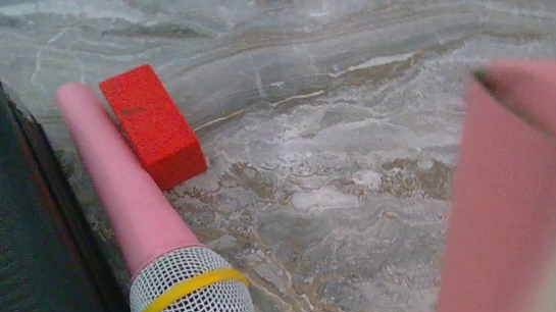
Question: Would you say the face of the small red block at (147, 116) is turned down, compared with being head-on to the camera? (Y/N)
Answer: N

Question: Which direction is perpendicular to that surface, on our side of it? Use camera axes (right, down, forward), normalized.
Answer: x=-0.02, y=-0.53, z=-0.85

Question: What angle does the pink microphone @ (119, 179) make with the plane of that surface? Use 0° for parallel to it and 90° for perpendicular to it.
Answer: 8 degrees

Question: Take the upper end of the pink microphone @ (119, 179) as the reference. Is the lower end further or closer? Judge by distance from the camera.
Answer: Closer

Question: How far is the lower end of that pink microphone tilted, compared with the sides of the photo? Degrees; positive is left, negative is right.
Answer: -30

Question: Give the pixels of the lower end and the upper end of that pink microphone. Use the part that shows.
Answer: (166, 261) and (65, 84)

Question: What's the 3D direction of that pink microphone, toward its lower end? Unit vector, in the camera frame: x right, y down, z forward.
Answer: x=0.52, y=0.63, z=-0.57

